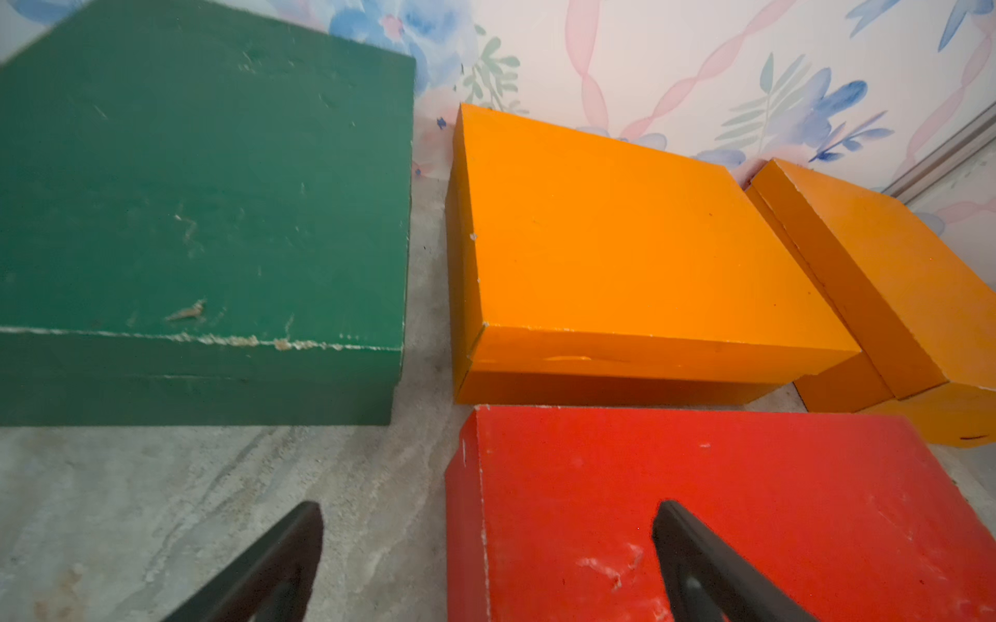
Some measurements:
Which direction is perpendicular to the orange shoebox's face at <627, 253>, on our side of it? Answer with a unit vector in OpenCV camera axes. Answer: [0.27, -0.59, -0.76]
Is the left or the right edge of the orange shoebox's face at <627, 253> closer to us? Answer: Left
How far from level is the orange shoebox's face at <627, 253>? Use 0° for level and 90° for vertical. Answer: 0 degrees
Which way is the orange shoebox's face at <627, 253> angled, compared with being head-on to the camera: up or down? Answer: Up
